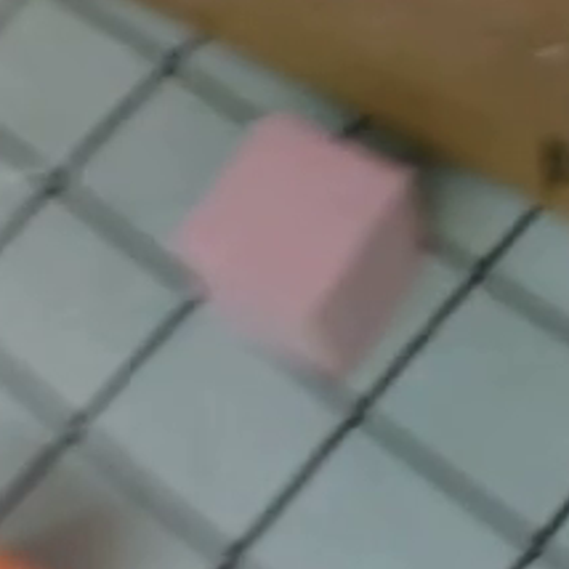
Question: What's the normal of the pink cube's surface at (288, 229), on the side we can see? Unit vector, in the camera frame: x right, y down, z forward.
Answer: [-0.22, -0.46, -0.86]

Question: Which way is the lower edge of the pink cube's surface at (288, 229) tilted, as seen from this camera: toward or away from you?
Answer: toward me

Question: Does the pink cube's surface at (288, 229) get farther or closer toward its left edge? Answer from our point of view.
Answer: farther

